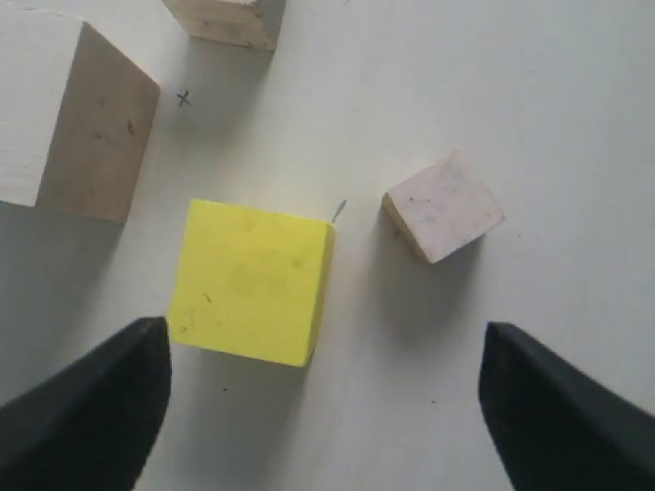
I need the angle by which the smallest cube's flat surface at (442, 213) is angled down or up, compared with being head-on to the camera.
7 degrees up
